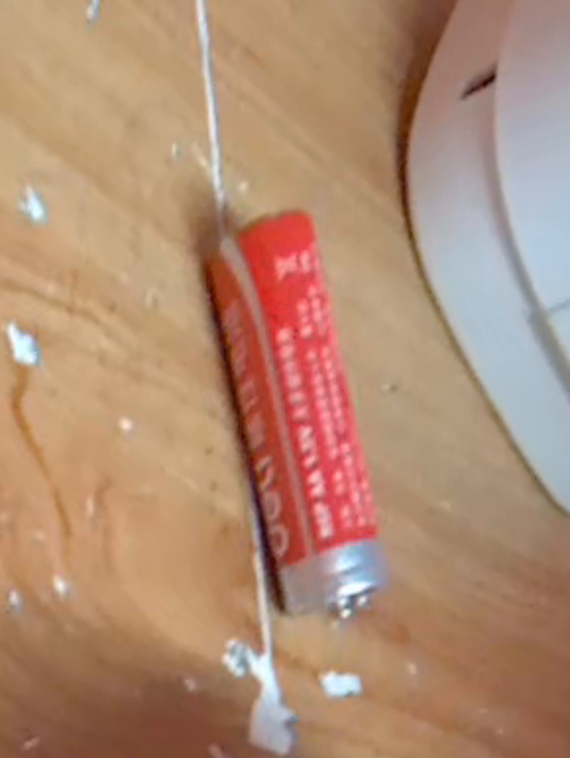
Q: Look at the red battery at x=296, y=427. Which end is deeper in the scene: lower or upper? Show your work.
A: Ends: upper x=254, y=220; lower x=336, y=621
Axis, lower to upper (right, down, forward): [-0.27, -0.93, 0.23]
Result: Upper
